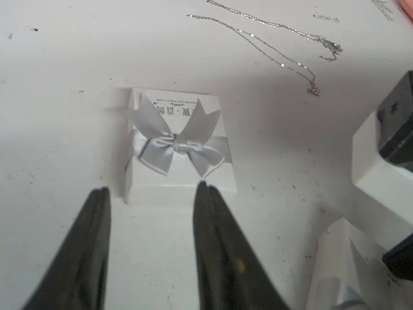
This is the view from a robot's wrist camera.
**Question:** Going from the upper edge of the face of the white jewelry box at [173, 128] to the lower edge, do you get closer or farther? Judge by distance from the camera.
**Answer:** closer

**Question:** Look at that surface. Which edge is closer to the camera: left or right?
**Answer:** the left edge

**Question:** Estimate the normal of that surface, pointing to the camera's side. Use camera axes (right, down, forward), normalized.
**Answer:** [0.31, -0.45, -0.84]

